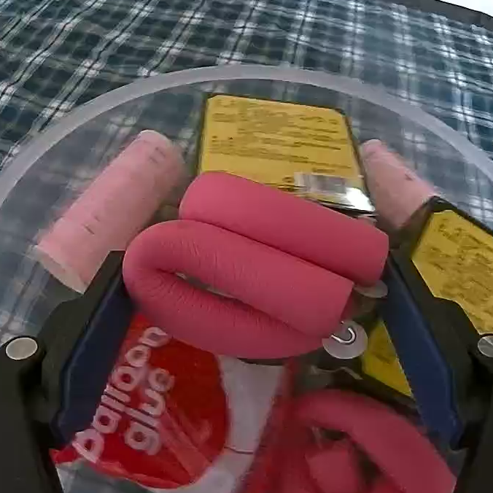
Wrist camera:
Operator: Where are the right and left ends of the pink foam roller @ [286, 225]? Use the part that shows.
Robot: [385, 264] and [188, 184]
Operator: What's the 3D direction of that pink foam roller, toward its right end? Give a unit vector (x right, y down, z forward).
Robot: [0.89, 0.39, -0.22]
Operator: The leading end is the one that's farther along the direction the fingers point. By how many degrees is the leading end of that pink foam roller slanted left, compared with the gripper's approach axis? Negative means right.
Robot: 68
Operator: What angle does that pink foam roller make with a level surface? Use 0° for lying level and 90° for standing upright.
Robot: 4 deg.
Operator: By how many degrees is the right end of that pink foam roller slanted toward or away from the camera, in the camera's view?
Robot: 9 deg toward the camera.
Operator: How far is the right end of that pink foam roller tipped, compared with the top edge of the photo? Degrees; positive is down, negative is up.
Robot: 22
